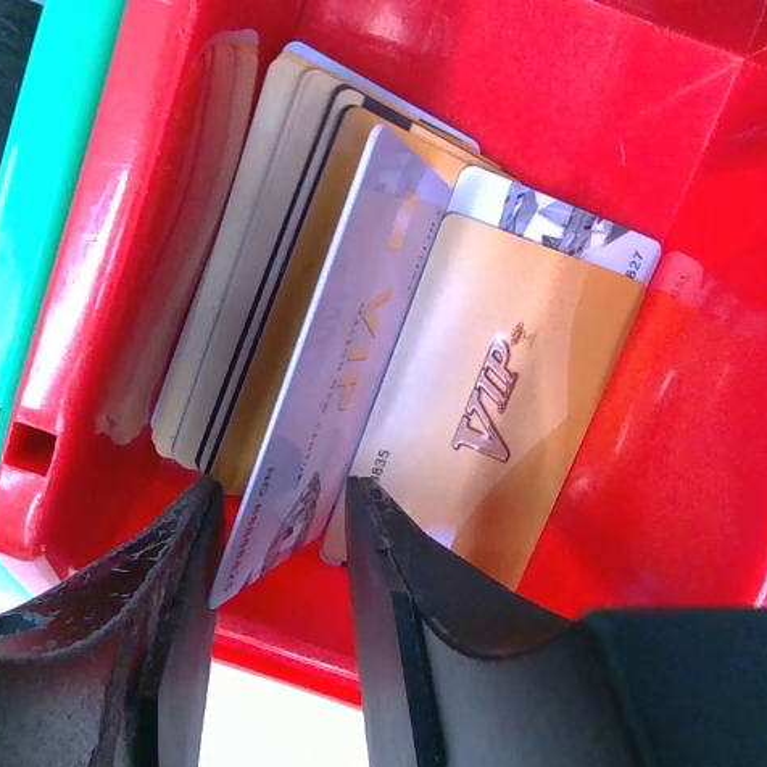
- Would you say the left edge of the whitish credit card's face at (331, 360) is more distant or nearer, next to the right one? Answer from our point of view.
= nearer
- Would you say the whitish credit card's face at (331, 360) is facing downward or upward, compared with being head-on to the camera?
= downward
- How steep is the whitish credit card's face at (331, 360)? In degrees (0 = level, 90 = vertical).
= 64 deg
